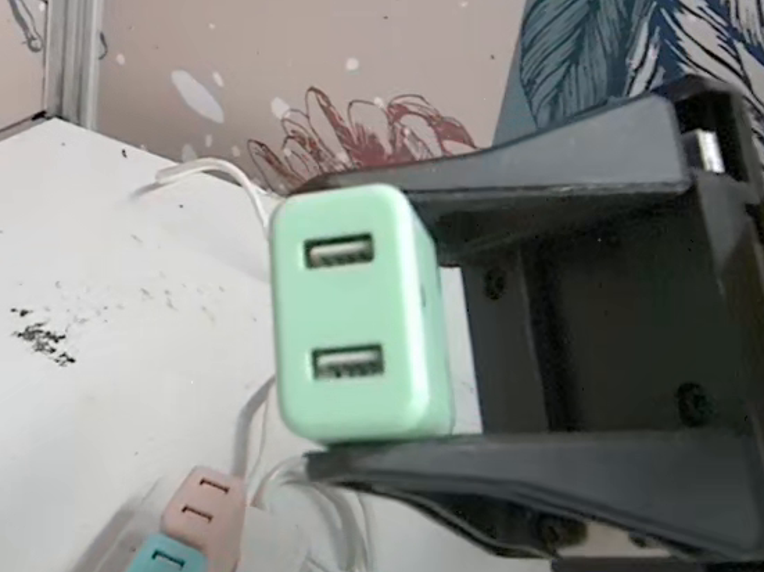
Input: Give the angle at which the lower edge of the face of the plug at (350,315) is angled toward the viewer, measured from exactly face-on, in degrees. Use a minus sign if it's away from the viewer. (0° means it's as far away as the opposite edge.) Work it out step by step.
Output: Normal (right, down, forward): x=-0.14, y=-0.13, z=-0.98
Result: 6
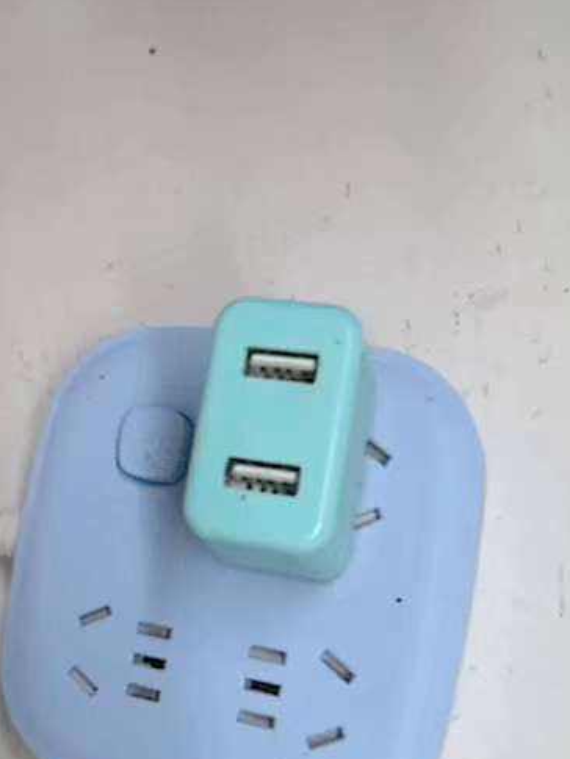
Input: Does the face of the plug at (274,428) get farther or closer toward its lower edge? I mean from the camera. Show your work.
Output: Normal (right, down, forward): x=-0.13, y=-0.25, z=-0.96
Result: closer
